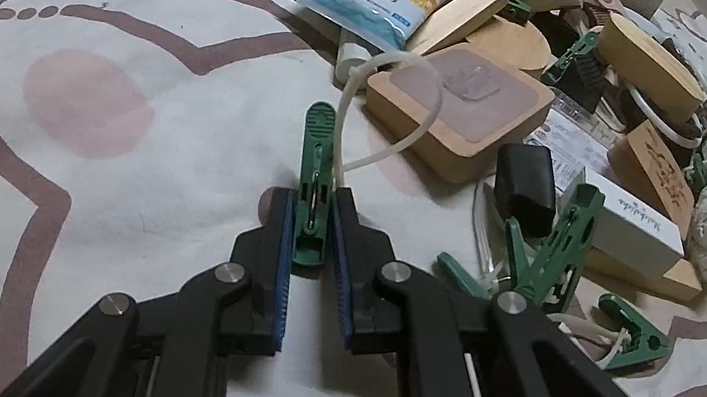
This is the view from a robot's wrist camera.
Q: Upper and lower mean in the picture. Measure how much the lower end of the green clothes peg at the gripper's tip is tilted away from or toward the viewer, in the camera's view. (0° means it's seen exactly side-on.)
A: Toward the viewer by 16°
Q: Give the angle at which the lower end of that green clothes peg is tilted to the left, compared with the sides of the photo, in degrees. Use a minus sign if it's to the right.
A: 4
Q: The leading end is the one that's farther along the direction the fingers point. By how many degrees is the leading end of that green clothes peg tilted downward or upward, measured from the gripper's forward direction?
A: Upward by 47°
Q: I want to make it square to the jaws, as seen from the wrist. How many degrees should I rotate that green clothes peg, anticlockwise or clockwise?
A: Turn it anticlockwise by 6°
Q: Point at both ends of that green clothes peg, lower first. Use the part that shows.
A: <306, 275> and <320, 101>
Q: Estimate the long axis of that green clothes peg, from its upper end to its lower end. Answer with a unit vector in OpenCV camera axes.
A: [-0.04, 0.97, -0.25]
